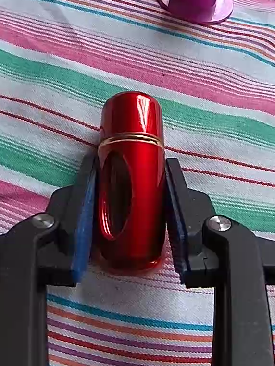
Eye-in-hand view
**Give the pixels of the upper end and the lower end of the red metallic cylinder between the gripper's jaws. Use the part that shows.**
131,91 and 129,272

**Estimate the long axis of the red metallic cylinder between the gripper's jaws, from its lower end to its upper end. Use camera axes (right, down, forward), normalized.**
x=0.00, y=-0.99, z=0.15

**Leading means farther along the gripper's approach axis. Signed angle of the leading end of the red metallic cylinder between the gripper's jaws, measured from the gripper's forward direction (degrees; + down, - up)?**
-48

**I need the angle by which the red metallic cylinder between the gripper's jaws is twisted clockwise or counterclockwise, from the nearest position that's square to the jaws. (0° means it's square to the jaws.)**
clockwise by 1 degree

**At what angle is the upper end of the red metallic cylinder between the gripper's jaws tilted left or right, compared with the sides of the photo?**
right by 1 degree

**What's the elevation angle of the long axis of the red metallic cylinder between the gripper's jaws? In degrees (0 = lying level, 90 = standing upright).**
6 degrees

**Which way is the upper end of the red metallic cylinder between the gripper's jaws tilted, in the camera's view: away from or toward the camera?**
away from the camera

